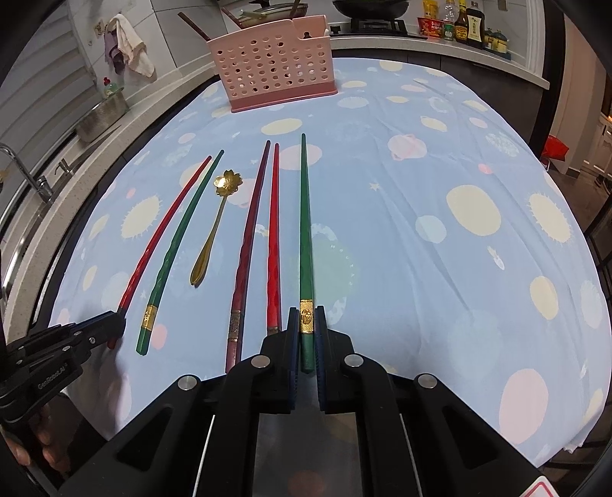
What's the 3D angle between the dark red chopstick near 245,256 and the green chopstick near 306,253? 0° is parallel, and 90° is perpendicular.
1 deg
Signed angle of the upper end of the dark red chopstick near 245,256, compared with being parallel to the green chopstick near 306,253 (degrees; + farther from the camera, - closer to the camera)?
-1
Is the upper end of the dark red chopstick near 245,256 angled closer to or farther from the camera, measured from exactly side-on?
Farther from the camera
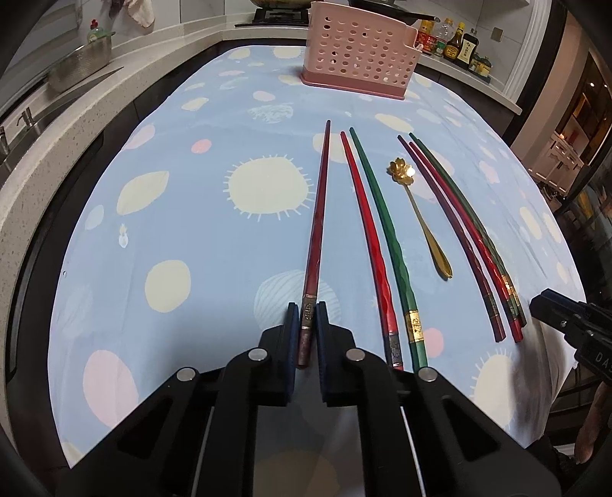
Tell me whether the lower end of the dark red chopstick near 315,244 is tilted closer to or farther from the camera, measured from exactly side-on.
Closer to the camera
